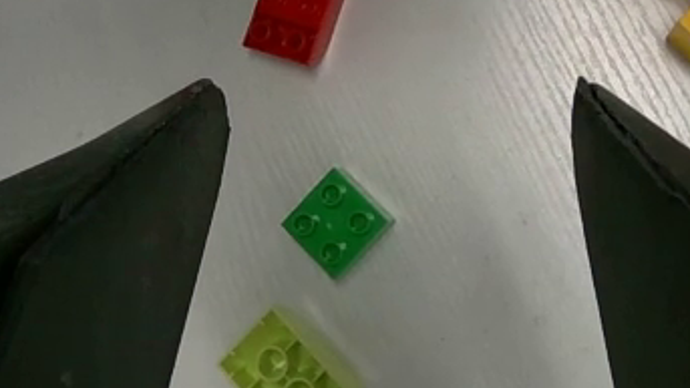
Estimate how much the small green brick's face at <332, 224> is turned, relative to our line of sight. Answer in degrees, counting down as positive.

-1

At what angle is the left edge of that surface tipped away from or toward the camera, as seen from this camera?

14 deg away from the camera.

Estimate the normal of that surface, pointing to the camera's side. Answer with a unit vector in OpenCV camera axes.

x=-0.22, y=-0.04, z=-0.97

